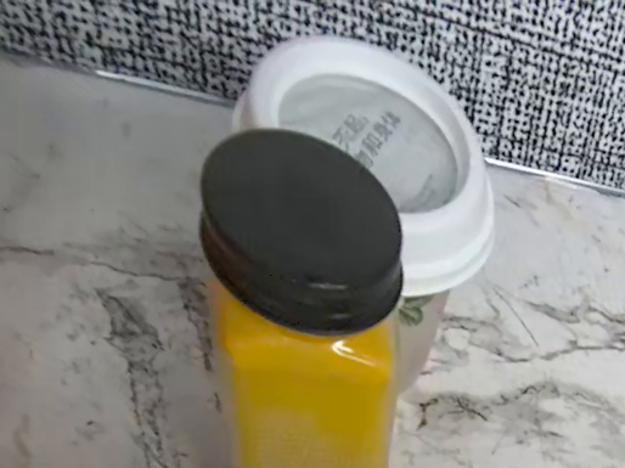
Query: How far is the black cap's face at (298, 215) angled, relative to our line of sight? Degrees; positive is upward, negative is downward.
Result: 44
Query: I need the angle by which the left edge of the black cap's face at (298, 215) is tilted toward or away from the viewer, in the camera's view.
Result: toward by 6 deg
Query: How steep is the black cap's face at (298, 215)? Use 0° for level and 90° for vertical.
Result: 1 deg
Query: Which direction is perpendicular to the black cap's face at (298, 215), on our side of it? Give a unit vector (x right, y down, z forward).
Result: (0.09, -0.69, -0.72)
